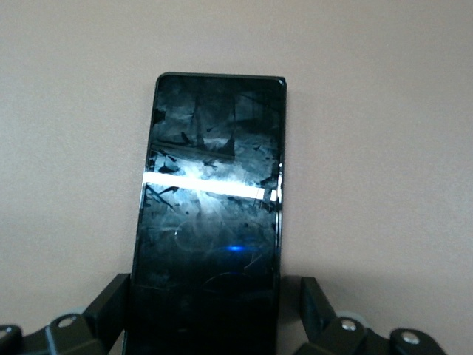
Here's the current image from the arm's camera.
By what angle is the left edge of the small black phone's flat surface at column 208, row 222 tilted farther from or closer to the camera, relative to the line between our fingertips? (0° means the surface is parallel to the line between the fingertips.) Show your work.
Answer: Normal (right, down, forward): x=-0.05, y=-0.18, z=-0.98
Line between the fingertips: x=1.00, y=-0.01, z=0.00
Result: Farther by 3°
